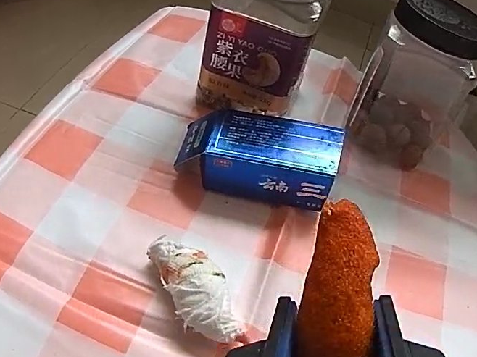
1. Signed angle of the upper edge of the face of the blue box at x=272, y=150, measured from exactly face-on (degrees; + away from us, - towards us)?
43
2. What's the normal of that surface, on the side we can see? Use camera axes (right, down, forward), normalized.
x=0.06, y=-0.63, z=-0.78
